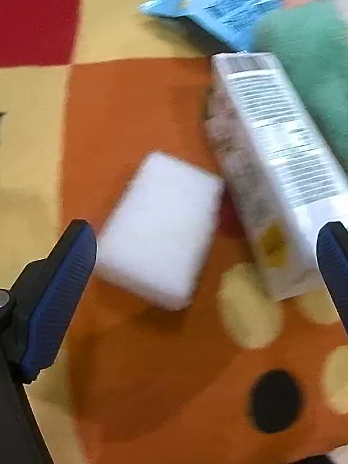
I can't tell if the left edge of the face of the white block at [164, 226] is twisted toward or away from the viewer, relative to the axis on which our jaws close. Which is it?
toward
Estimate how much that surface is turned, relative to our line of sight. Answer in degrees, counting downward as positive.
-24
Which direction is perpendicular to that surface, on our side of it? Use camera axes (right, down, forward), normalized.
(0.12, -0.40, -0.91)
